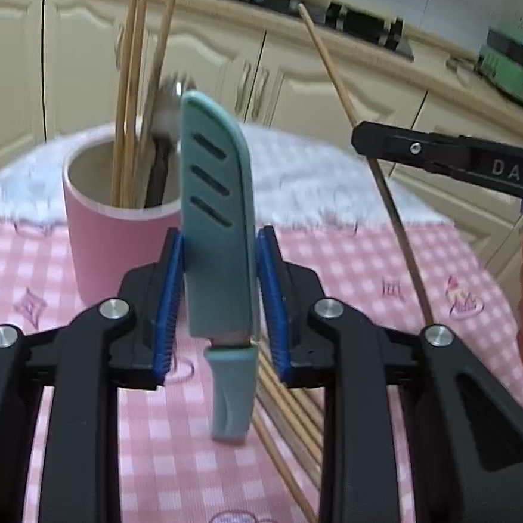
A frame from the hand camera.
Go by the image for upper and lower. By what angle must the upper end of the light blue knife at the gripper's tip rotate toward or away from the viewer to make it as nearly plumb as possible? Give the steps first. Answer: Ends: upper x=205, y=89; lower x=239, y=440
Axis, lower to upper (right, down, forward): [-0.06, -0.90, -0.44]
Up: [0.26, -0.62, -0.74]
Result: Turn it 20° toward the viewer.
